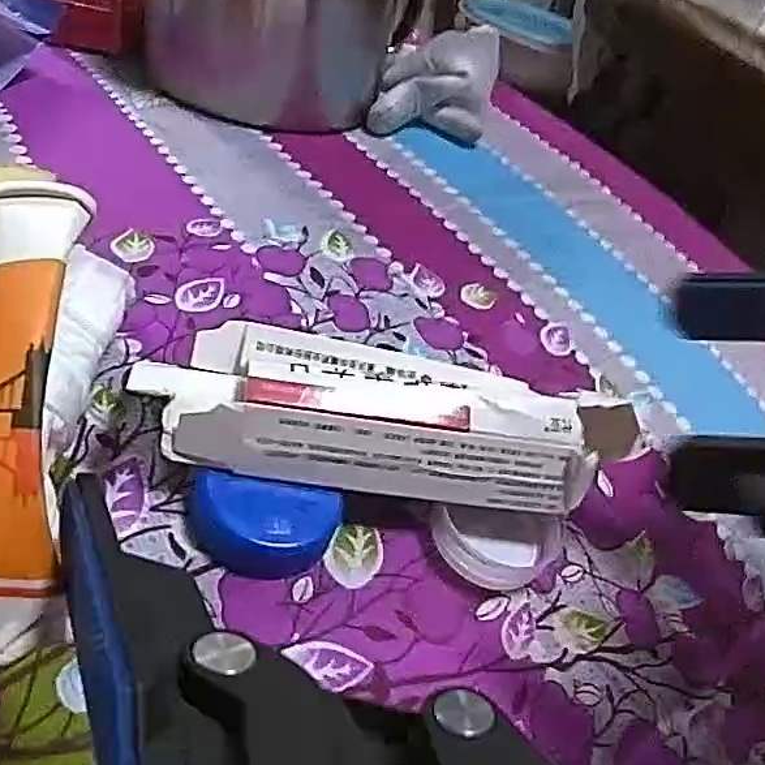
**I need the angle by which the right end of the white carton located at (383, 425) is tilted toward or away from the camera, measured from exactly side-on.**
Away by 17 degrees.

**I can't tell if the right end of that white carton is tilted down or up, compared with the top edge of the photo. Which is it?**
Down.

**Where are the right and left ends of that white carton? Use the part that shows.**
(632, 469) and (128, 377)

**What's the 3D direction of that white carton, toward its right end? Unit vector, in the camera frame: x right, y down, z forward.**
[0.95, 0.18, 0.25]

